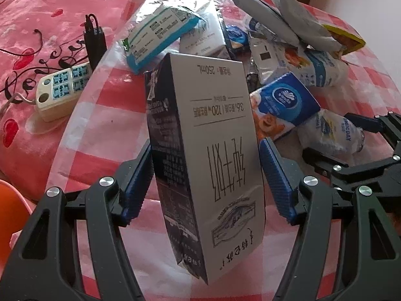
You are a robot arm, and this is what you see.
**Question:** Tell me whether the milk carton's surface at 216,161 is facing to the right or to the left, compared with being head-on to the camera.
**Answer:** right

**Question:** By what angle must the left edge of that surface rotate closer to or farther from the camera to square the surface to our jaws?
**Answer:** turn it 39 degrees farther from the camera

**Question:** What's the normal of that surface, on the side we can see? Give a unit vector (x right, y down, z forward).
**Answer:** [0.60, -0.02, -0.80]

